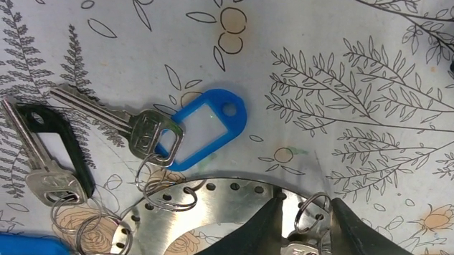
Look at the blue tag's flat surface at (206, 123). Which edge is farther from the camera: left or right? The left edge
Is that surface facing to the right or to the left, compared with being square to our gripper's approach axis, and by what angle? 2 degrees to the right
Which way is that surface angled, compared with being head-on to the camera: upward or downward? Downward
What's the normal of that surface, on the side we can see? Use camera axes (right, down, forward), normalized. [-0.19, 0.41, -0.89]
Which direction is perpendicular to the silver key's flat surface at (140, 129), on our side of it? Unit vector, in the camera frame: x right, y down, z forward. [-0.24, 0.34, -0.91]
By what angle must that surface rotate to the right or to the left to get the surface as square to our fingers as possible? Turn it 1 degree to the right
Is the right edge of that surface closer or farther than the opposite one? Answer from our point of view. Closer
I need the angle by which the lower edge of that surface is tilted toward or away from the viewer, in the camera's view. 24 degrees away from the viewer
